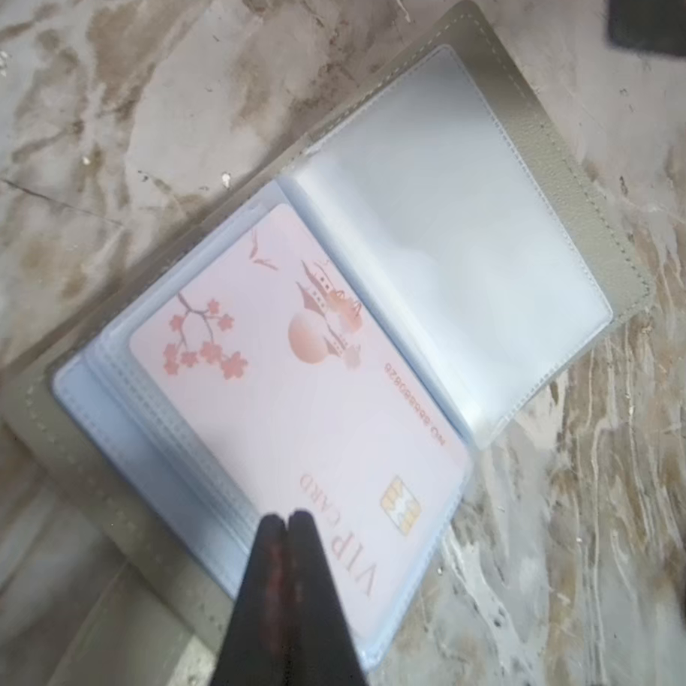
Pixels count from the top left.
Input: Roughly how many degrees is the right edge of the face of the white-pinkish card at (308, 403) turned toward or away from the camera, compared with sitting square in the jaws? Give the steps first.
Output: Normal (right, down, forward): x=0.59, y=-0.11, z=-0.80
Line between the fingertips: x=0.99, y=-0.01, z=0.11
Result: away from the camera by 30 deg
